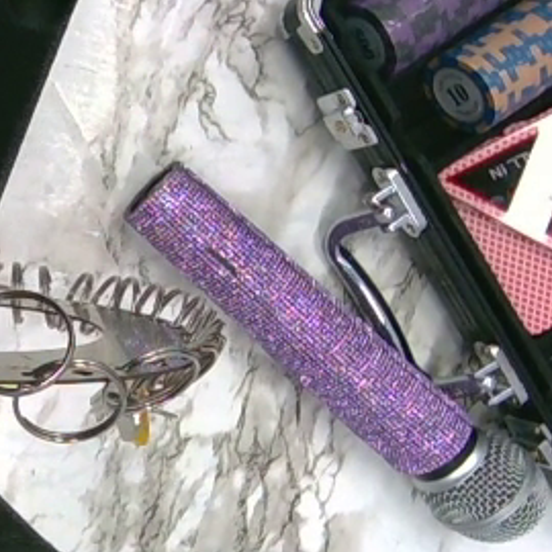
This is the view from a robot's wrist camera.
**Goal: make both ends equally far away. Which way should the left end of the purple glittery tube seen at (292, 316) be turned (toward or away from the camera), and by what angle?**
turn it away from the camera by 21°

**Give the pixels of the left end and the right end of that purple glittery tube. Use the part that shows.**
(148, 186) and (455, 464)

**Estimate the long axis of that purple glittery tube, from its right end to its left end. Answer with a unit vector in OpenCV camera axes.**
[-0.69, -0.66, -0.29]

